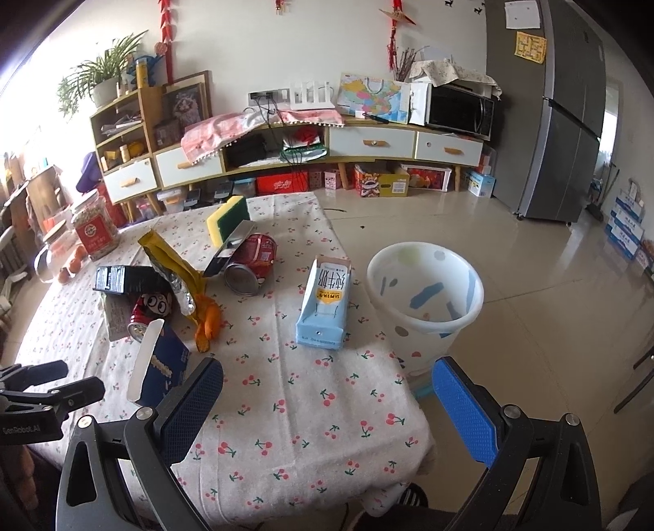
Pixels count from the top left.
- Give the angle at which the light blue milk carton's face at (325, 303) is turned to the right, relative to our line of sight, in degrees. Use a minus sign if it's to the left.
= 4
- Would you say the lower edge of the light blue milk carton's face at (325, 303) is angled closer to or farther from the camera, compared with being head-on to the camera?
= closer
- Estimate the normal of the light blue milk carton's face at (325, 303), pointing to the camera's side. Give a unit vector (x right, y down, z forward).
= [0.06, -0.81, -0.58]
